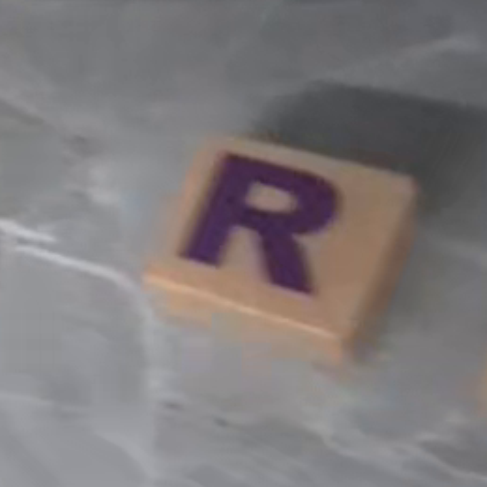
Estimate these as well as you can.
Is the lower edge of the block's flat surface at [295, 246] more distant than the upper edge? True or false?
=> False.
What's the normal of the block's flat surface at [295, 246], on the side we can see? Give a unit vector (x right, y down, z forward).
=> [-0.07, -0.24, -0.97]
